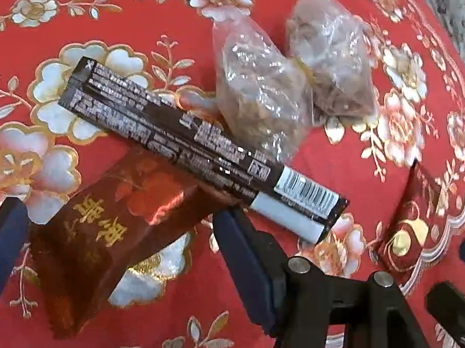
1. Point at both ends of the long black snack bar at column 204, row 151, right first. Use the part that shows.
column 335, row 226 and column 70, row 77
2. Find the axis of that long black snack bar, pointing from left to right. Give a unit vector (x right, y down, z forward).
[0.86, 0.48, 0.16]
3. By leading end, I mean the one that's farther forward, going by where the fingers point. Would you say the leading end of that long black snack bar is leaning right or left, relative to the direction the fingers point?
Left.
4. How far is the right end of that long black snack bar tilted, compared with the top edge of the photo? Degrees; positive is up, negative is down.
-29
